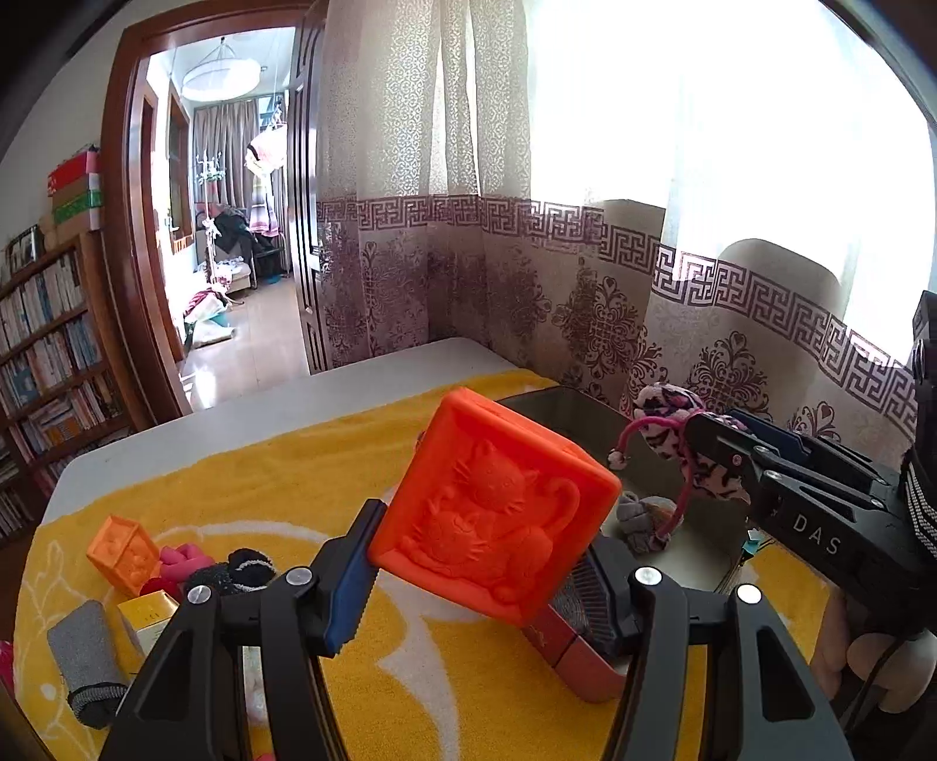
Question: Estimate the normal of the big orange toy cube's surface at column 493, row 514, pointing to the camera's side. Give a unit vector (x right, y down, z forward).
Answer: [-0.05, -0.08, -1.00]

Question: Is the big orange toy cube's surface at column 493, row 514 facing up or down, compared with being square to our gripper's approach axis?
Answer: Up.

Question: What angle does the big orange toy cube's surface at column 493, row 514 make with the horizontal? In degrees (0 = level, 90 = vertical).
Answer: 57 degrees.

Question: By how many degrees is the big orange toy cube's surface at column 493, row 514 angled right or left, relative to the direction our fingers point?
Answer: 3 degrees left.

